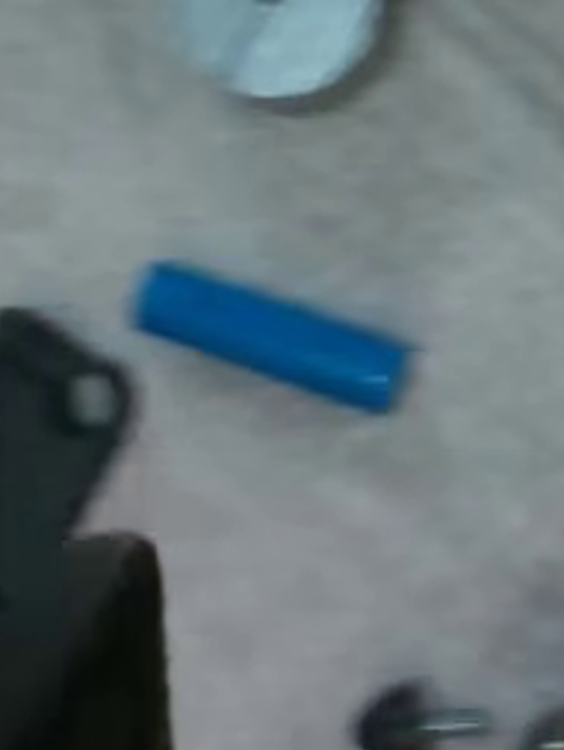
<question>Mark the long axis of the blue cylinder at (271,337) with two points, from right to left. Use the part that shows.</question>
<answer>(401,388) and (139,286)</answer>
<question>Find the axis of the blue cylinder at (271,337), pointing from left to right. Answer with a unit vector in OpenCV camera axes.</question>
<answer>(0.91, 0.36, -0.23)</answer>
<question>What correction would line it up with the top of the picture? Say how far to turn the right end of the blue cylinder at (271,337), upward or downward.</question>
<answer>turn it up by 21 deg</answer>
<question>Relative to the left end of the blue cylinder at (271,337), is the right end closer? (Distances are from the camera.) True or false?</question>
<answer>true</answer>
